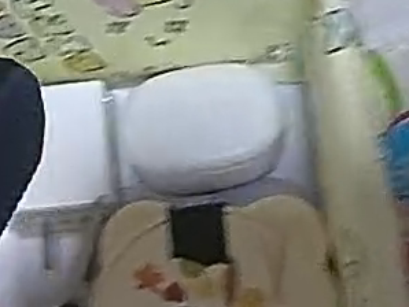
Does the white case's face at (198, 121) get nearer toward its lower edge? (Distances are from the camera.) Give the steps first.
Normal (right, down, forward): x=-0.16, y=-0.51, z=-0.85
Result: yep
